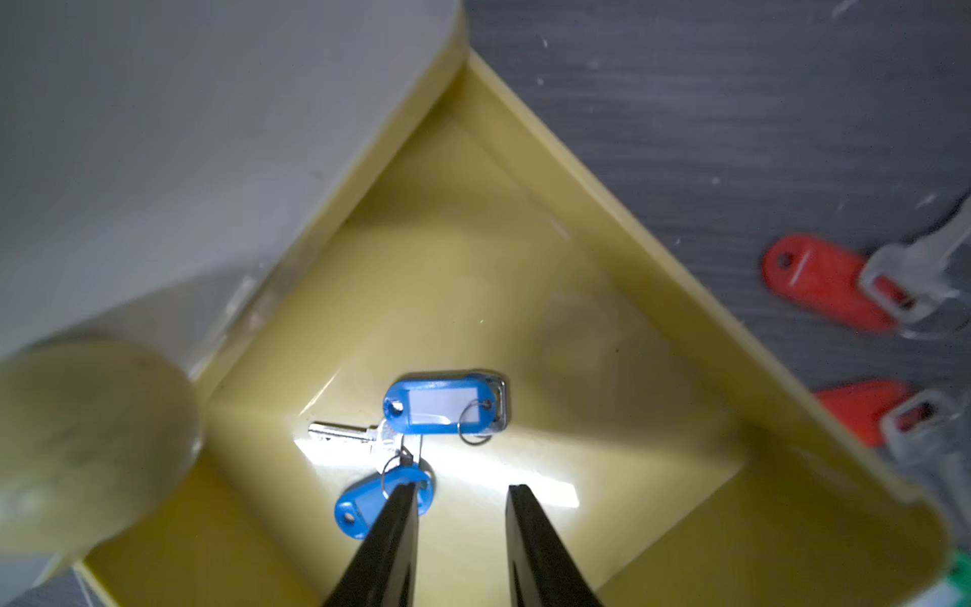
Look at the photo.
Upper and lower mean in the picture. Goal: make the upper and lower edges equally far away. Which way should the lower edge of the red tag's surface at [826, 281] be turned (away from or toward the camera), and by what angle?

turn it 3 degrees away from the camera

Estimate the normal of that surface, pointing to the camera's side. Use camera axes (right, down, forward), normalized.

[-0.13, 0.00, -0.99]

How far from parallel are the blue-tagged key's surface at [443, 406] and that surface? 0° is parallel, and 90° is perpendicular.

3 degrees

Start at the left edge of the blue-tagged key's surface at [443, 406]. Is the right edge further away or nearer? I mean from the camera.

nearer

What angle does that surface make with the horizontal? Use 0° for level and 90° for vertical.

2 degrees

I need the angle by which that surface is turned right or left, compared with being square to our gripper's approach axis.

9 degrees left

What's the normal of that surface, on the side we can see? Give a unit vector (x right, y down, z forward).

[-0.10, 0.06, -0.99]

